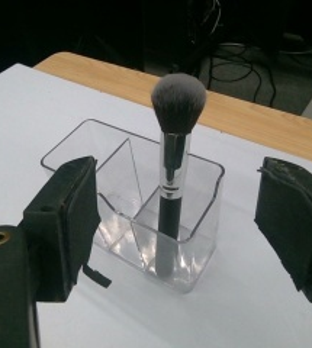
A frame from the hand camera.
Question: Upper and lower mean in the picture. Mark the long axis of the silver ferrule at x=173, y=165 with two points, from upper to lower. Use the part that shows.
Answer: x=176, y=133 and x=170, y=198

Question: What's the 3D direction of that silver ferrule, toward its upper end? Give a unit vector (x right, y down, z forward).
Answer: x=0.06, y=-0.88, z=-0.48

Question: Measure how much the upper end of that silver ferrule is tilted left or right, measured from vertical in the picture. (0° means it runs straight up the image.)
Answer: 6° right

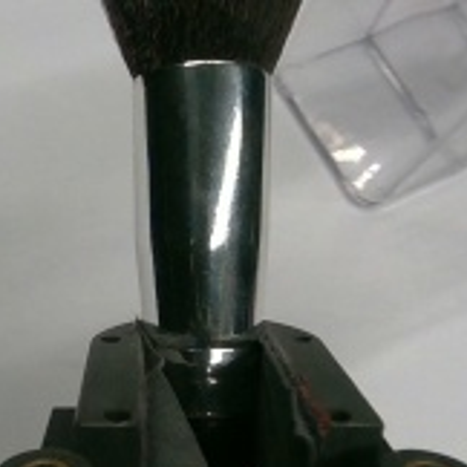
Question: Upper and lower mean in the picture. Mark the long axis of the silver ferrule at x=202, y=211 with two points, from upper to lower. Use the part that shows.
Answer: x=205, y=64 and x=200, y=347

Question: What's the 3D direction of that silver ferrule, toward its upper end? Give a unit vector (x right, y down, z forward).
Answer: x=0.01, y=-1.00, z=0.07

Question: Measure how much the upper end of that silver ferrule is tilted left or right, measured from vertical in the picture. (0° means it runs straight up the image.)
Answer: 1° right

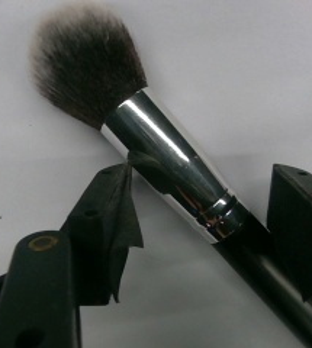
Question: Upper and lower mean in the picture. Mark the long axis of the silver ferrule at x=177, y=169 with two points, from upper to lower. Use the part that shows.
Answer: x=122, y=104 and x=232, y=234

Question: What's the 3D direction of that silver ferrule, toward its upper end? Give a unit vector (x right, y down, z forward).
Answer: x=-0.65, y=-0.76, z=-0.03

